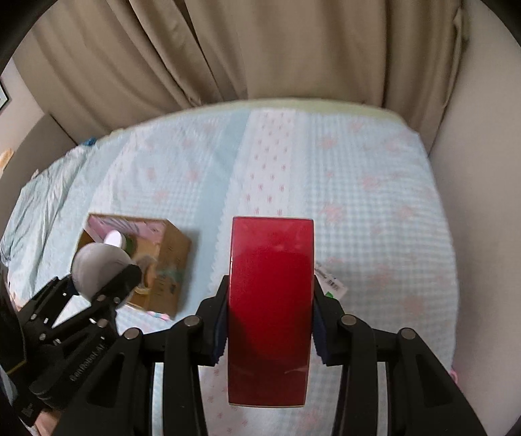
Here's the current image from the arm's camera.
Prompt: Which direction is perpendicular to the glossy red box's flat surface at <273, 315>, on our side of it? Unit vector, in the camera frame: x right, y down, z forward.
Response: x=-0.06, y=-0.28, z=-0.96

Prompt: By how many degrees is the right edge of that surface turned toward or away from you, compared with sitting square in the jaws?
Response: Toward me by 2°.

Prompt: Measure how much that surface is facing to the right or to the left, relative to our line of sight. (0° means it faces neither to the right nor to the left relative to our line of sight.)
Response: 0°.

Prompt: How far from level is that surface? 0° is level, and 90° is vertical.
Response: 13°.

